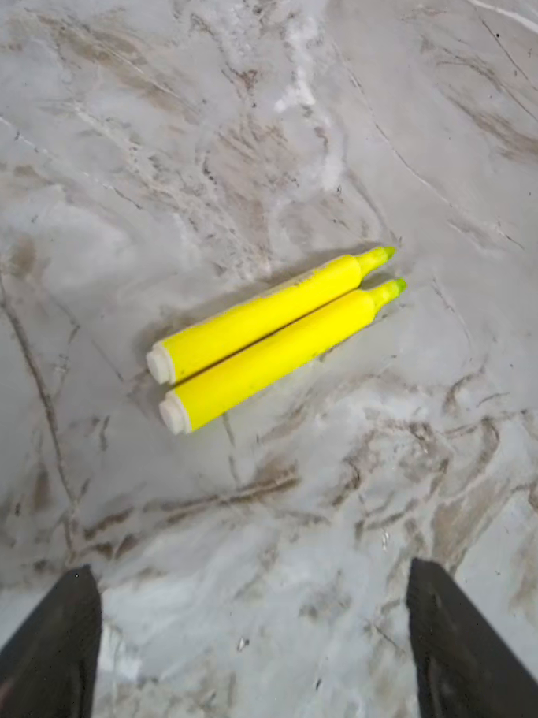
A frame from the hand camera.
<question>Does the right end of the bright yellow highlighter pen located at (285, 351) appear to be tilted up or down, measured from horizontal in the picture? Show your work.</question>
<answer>Ends: right (404, 280); left (165, 422)
Result: Up.</answer>
